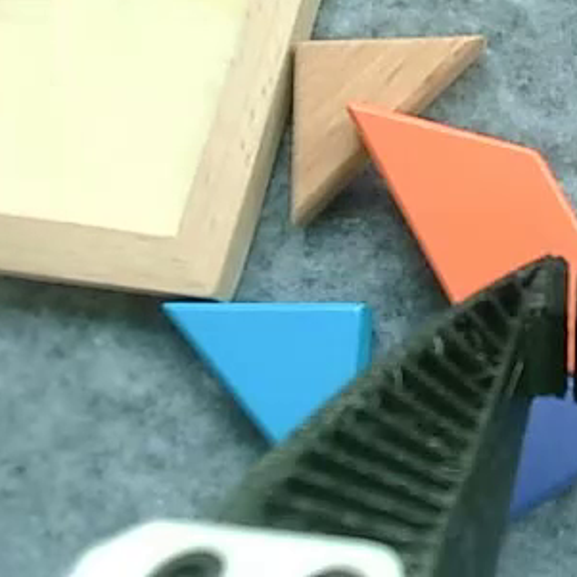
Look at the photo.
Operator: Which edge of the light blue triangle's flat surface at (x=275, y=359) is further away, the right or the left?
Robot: Left
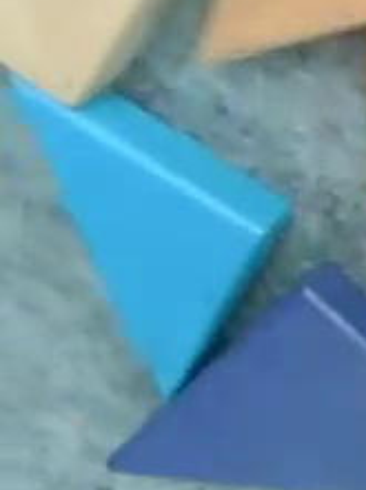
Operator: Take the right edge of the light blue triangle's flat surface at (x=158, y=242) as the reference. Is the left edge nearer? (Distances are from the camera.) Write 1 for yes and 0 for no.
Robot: 0
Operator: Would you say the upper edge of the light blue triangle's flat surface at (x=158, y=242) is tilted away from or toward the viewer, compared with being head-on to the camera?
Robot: Toward
